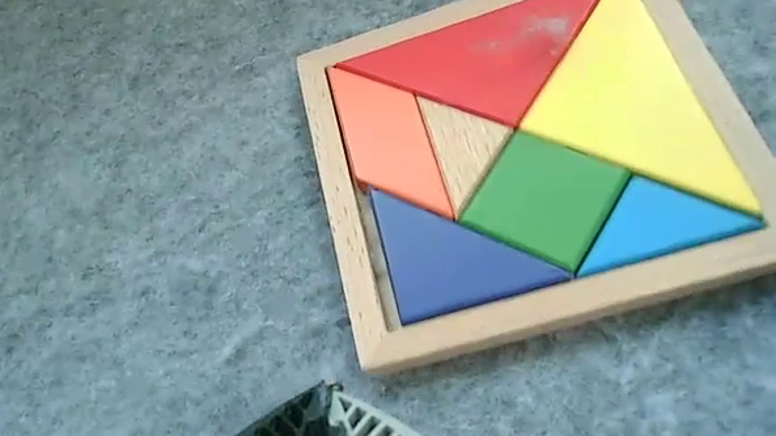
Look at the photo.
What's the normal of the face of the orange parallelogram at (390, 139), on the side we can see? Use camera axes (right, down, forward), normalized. (-0.16, -0.51, -0.84)
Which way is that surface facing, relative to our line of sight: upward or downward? up
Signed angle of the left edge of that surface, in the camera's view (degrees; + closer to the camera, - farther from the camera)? -12
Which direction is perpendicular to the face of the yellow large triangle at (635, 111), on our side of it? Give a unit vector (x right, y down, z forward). (-0.18, -0.51, -0.84)
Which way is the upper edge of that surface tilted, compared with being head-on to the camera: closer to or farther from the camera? farther
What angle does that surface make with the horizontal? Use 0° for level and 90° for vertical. 0 degrees
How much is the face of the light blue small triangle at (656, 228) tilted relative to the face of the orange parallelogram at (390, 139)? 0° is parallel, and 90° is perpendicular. 2 degrees
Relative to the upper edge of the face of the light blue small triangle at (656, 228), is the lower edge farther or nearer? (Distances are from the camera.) nearer
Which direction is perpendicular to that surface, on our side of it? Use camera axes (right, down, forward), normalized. (-0.19, -0.49, -0.85)
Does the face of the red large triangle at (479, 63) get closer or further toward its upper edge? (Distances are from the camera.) further
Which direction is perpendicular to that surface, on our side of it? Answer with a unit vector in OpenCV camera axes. (-0.20, -0.51, -0.84)
